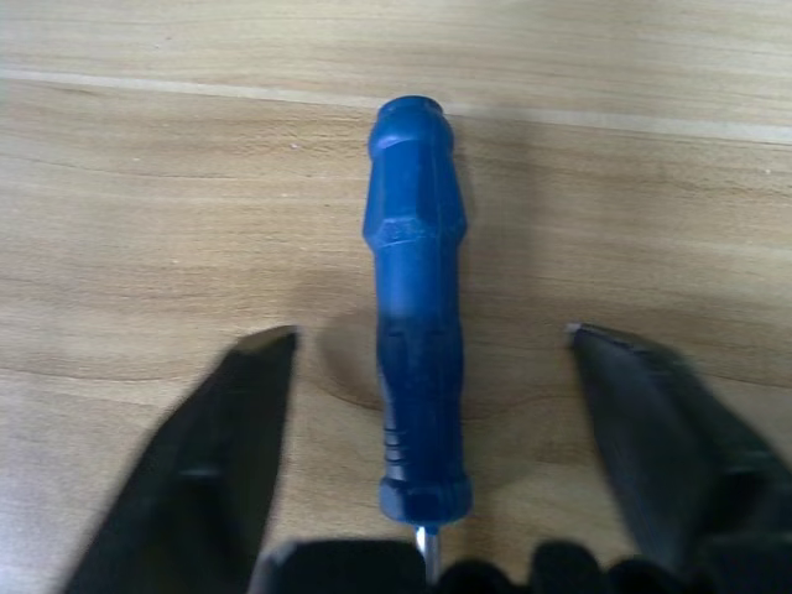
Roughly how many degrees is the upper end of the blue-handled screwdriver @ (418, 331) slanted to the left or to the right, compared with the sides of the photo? To the left by 2°
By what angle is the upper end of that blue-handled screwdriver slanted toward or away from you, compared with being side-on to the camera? Away from me by 7°
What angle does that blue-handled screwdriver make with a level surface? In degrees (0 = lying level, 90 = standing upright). 4°
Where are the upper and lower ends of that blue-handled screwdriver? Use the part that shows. (408, 96) and (428, 581)
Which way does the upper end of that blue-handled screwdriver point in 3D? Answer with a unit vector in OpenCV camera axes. [-0.03, -0.98, 0.17]
